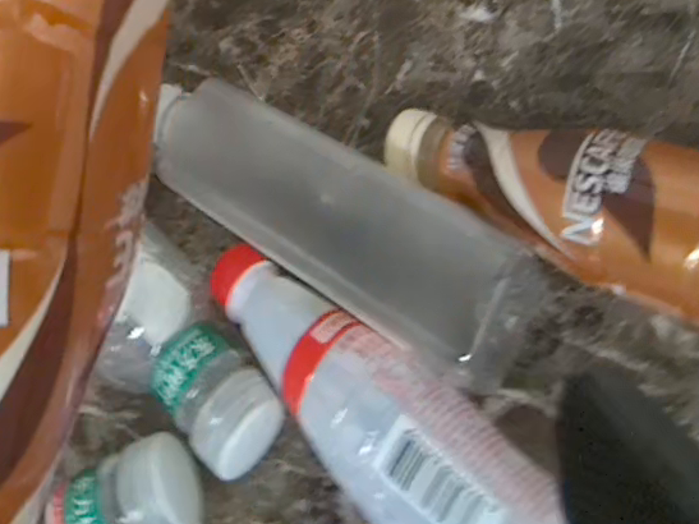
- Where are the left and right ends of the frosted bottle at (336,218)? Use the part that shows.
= (161,106) and (538,349)
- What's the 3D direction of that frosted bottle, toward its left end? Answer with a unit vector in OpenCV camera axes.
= [-0.80, -0.47, 0.38]
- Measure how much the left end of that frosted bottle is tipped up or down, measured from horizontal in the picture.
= up by 33°
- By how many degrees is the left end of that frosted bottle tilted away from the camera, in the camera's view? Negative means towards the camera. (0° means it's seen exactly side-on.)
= 26
